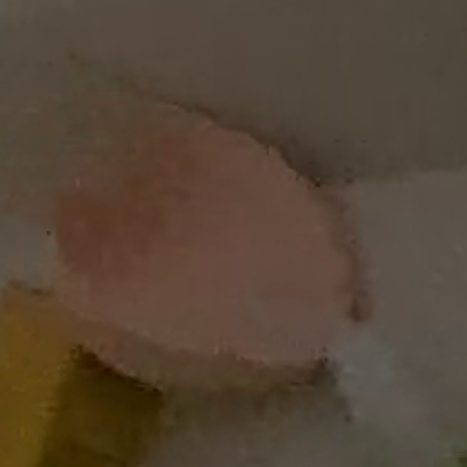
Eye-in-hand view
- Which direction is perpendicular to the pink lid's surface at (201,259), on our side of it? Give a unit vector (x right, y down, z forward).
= (0.29, -0.64, -0.71)
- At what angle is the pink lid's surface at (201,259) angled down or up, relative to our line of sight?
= 41 degrees up.
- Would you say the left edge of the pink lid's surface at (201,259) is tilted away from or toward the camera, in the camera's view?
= Toward.
